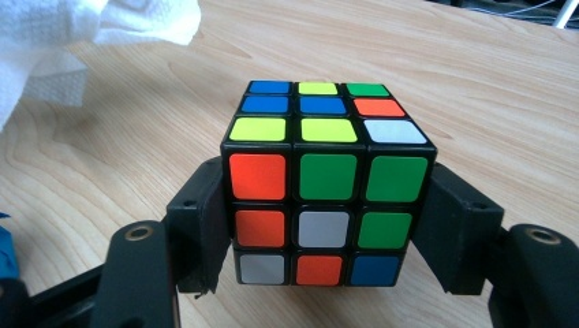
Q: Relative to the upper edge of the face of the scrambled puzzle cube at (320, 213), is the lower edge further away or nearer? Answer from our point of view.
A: further away
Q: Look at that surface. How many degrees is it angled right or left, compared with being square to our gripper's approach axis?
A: left by 2°
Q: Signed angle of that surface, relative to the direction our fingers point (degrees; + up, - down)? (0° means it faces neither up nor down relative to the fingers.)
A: -12
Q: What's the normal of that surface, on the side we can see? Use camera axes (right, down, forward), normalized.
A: (-0.03, 0.48, -0.88)
